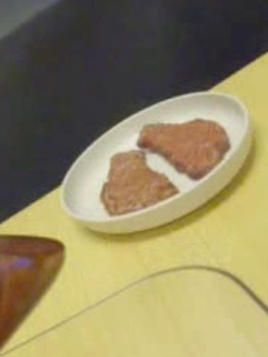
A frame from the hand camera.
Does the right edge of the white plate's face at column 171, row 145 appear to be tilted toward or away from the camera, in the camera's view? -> toward
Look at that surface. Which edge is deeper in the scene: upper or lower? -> upper
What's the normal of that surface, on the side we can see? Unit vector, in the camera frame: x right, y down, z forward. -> [-0.44, -0.75, -0.50]
